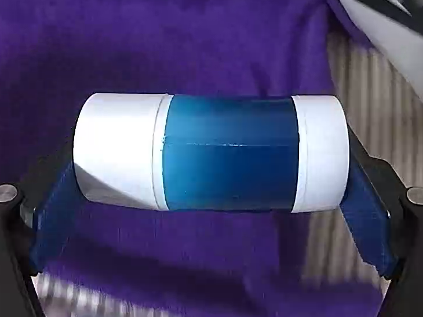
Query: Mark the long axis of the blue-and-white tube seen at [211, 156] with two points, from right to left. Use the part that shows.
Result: [349, 157] and [74, 142]
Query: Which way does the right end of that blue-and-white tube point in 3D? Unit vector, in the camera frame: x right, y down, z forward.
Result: x=1.00, y=0.05, z=-0.04
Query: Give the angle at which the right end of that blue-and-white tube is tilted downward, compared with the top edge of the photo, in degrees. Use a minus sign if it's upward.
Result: 3
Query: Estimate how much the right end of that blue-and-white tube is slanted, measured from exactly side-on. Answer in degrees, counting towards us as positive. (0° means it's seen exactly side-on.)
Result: 3
